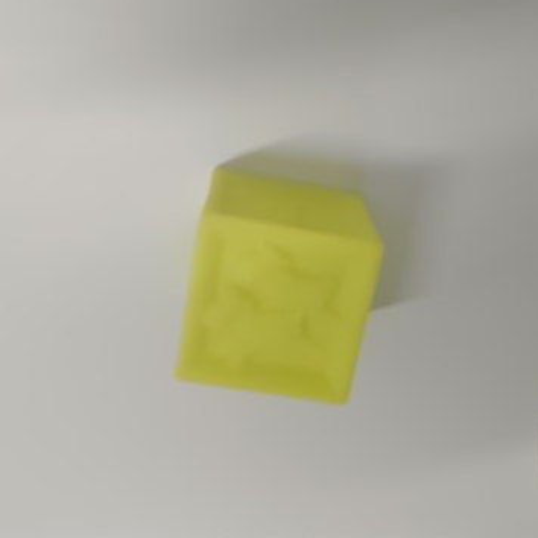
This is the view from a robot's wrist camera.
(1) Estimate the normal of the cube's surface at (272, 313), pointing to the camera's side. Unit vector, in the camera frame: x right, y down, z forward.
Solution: x=0.08, y=0.42, z=-0.91
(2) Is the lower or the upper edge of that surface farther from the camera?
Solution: The lower edge.
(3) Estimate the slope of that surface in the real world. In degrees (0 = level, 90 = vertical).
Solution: 4 degrees.
